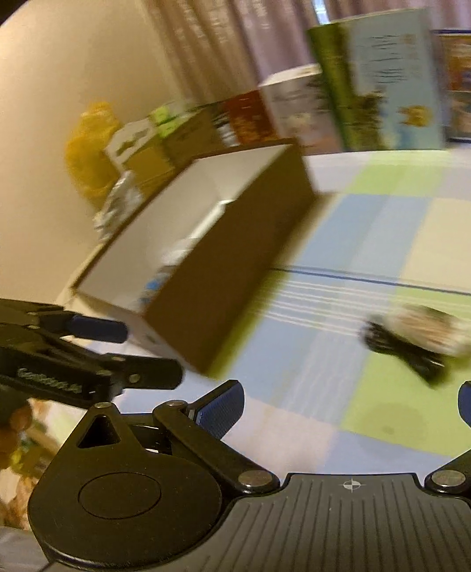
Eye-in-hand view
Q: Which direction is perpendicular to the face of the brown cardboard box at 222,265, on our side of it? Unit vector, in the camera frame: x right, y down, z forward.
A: [0.73, 0.12, -0.68]
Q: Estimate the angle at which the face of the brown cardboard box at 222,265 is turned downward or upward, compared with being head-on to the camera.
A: 7° downward
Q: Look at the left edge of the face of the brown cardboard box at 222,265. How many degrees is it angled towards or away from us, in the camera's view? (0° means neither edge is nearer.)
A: 45° towards us
